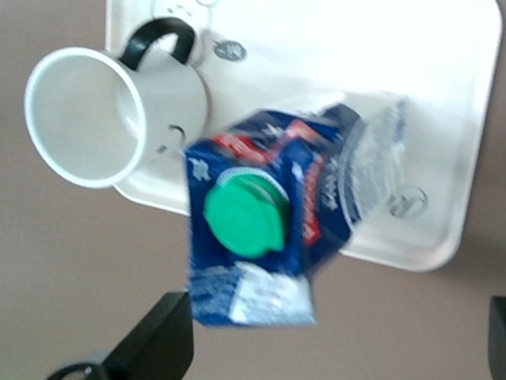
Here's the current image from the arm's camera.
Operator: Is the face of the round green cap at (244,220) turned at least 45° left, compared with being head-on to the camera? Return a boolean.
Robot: false
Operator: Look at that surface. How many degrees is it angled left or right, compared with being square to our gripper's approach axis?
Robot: 16° left
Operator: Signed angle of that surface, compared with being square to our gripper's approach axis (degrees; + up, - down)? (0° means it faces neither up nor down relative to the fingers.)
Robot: -5
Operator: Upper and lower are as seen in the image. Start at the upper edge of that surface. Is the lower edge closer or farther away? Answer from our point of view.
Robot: farther away
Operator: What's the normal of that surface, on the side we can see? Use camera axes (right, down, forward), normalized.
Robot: [-0.48, 0.32, -0.82]
